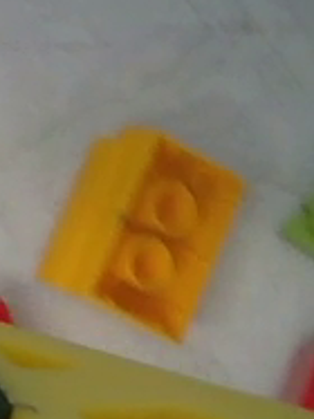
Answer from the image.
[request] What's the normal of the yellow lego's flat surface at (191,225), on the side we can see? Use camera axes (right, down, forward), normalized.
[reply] (0.62, 0.13, -0.78)
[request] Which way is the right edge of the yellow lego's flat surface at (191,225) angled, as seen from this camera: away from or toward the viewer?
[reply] away from the viewer
